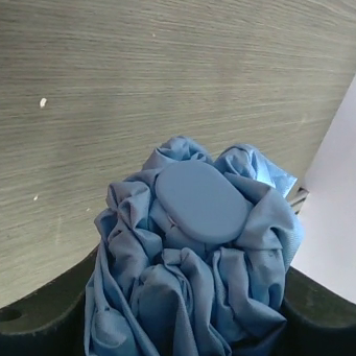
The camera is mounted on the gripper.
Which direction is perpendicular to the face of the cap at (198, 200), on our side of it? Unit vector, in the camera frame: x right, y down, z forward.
[0.04, -0.70, -0.71]

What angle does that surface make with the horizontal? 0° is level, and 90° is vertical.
88°

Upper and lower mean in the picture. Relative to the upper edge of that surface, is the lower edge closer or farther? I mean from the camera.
closer

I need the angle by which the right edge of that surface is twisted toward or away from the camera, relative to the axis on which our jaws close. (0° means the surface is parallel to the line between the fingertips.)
away by 4°

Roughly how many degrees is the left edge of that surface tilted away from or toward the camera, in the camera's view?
toward by 6°

